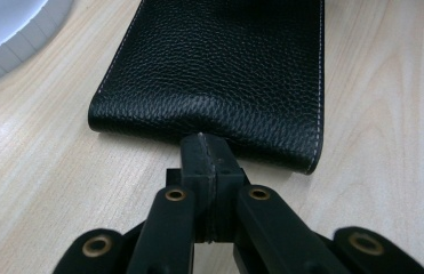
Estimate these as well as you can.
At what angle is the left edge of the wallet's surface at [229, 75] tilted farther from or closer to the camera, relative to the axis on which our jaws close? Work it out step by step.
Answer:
Normal (right, down, forward): [0.06, -0.41, -0.91]
Line between the fingertips: [0.99, 0.00, 0.12]
Result: 3 degrees farther
